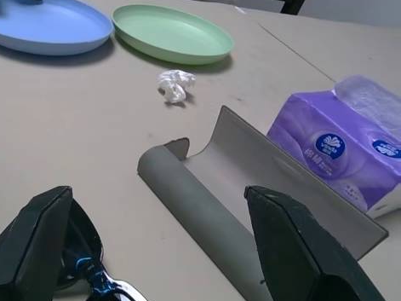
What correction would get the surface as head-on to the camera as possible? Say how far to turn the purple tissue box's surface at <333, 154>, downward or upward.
Turn it up by 4°
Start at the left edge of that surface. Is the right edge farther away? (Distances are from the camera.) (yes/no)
No
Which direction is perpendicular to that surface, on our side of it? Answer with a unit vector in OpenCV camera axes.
[-0.73, 0.05, -0.68]
